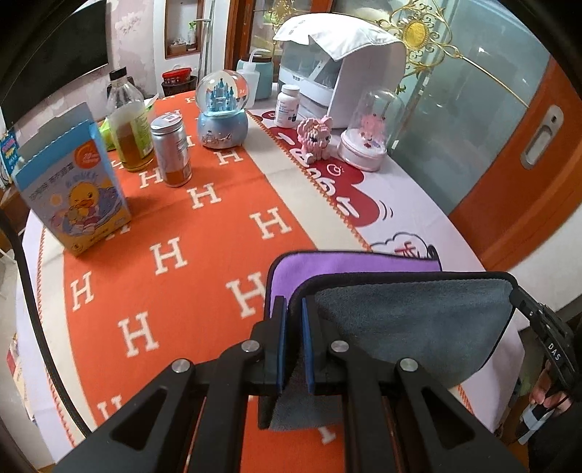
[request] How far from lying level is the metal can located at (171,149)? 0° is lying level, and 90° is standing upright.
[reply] 85°
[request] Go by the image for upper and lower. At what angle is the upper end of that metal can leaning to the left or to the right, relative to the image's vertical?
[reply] to the left by 12°
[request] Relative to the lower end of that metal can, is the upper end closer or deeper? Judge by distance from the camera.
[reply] closer
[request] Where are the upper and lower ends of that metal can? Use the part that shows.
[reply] (165,113) and (180,186)
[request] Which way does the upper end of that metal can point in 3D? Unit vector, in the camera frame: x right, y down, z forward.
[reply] x=0.12, y=-0.62, z=-0.77
